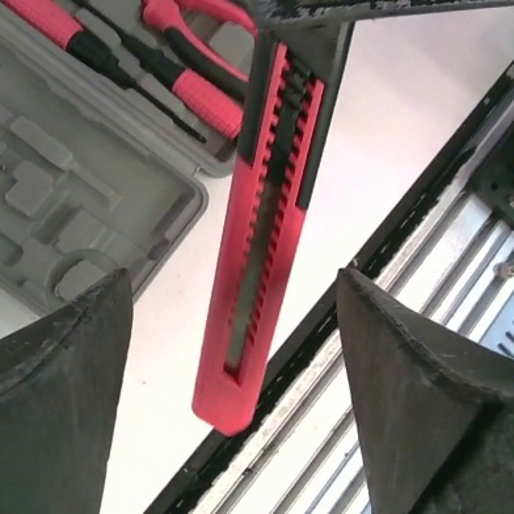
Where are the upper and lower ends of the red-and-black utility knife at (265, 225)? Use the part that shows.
(309, 18) and (221, 433)
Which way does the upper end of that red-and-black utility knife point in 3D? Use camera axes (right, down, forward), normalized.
[0.19, -0.88, -0.44]
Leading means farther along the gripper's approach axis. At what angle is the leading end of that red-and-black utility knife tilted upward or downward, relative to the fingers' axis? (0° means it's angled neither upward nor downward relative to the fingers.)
Up by 63°
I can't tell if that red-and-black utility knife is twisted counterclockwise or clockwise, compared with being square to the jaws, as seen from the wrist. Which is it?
CW
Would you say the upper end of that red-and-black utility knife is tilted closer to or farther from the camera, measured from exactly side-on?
Closer
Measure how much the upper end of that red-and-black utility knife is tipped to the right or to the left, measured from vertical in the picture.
Right by 12°
